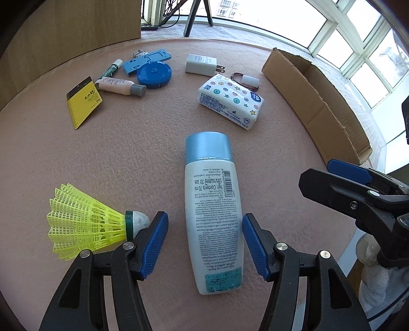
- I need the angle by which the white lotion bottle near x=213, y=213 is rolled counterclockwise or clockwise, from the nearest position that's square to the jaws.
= 5° CCW.
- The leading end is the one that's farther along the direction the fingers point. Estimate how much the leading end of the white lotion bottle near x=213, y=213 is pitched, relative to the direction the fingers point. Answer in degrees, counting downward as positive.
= -57
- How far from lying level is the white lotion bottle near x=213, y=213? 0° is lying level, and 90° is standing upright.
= 3°.
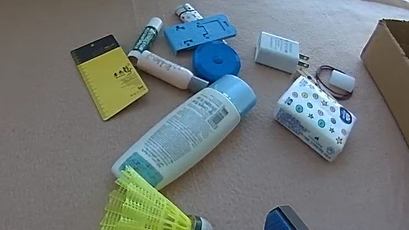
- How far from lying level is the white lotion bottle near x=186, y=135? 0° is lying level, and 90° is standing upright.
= 5°.
